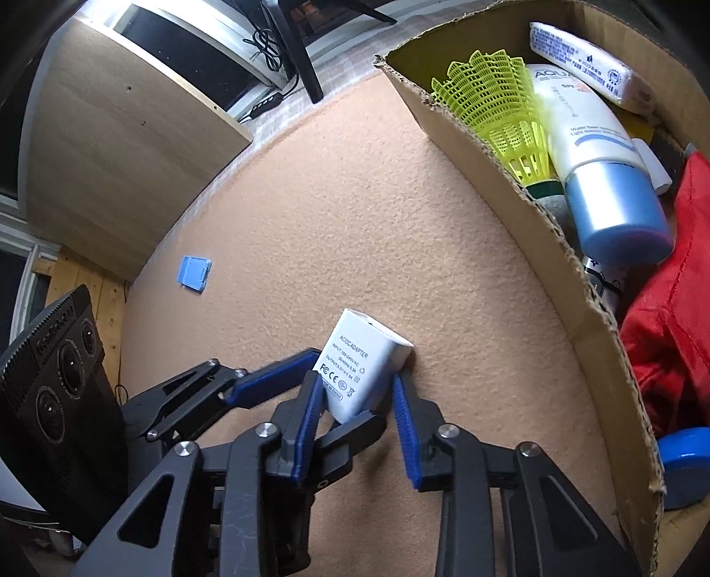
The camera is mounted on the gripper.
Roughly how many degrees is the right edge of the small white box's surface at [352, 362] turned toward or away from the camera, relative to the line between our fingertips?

32 degrees toward

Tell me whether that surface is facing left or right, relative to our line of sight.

Left

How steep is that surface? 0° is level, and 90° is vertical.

0 degrees

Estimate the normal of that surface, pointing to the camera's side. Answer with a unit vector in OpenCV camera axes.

(-0.53, -0.25, -0.81)

